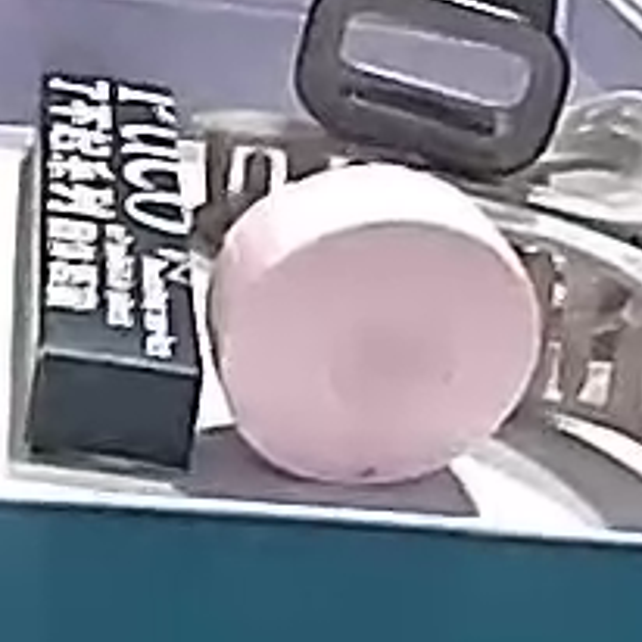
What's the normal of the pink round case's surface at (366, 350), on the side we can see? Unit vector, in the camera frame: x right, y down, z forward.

(0.26, 0.43, -0.87)

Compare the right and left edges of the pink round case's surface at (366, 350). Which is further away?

The right edge.

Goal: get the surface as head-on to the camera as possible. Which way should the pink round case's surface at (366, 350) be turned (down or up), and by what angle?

Turn it 27 deg up.

